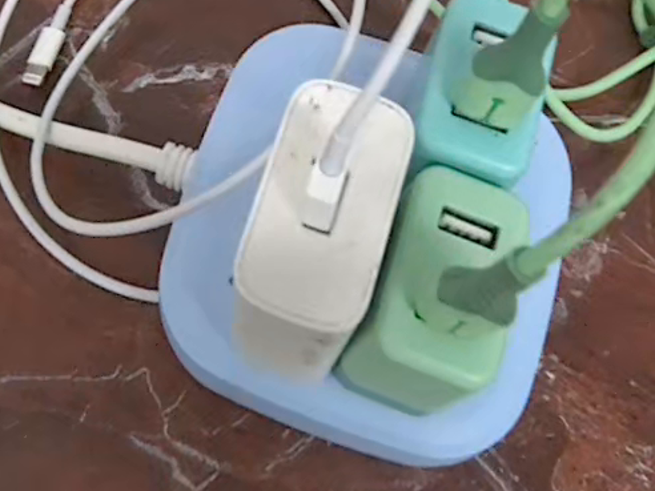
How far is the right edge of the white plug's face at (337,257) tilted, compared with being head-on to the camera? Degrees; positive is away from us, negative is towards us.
5
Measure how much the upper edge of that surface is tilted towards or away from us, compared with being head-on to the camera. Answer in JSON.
{"direction": "away", "degrees": 16}
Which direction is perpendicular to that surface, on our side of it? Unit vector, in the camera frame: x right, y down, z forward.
x=0.08, y=-0.28, z=-0.96
